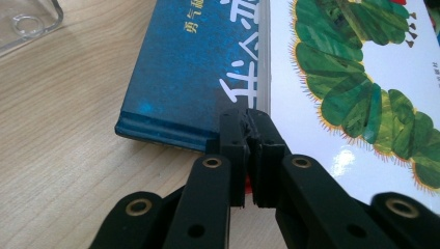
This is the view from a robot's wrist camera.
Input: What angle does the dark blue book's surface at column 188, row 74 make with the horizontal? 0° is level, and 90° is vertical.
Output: 1 degree
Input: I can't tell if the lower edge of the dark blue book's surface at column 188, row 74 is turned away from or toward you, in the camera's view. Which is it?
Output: toward
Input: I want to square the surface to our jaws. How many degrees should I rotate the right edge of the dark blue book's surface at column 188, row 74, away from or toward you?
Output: turn it toward me by 14 degrees
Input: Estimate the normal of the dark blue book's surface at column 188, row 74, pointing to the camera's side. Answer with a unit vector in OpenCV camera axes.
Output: (0.24, -0.28, -0.93)
